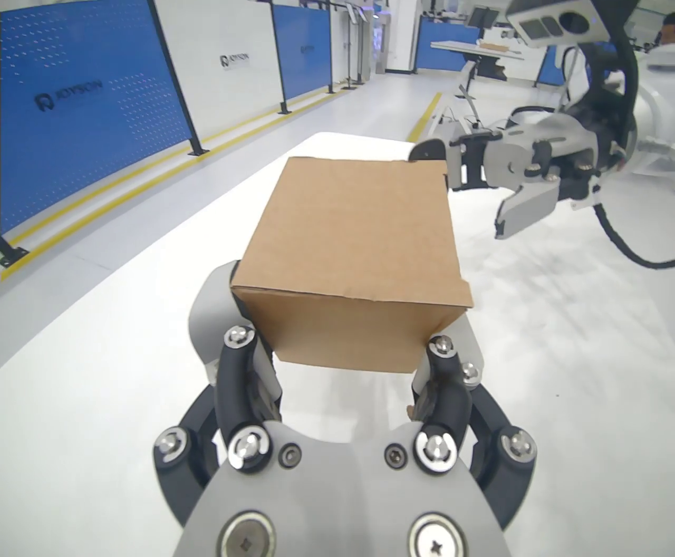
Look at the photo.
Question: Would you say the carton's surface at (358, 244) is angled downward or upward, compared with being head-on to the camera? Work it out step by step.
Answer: Normal (right, down, forward): [-0.05, -0.59, -0.81]
Result: Up.

